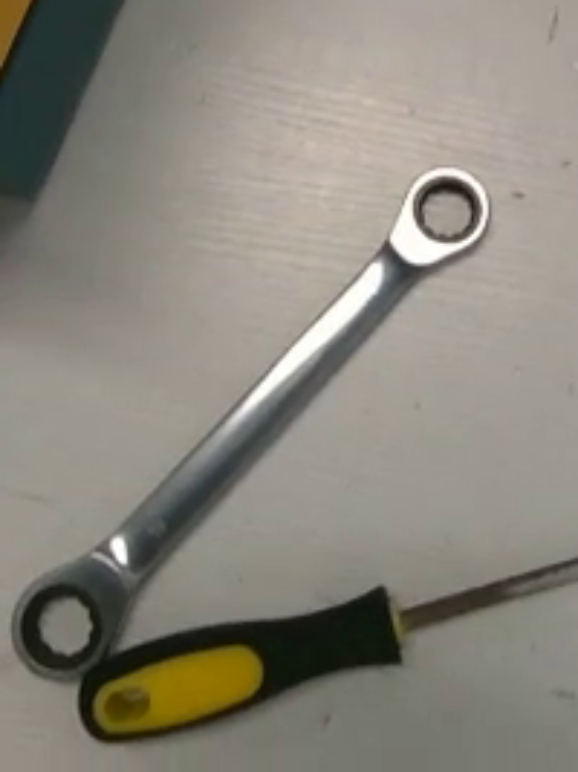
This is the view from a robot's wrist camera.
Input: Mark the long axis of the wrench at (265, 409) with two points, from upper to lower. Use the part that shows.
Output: (475, 180) and (29, 666)
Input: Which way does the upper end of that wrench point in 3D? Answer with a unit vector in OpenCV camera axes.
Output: x=0.68, y=-0.73, z=-0.07
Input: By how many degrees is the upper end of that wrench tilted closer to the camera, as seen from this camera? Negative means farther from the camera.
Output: 6
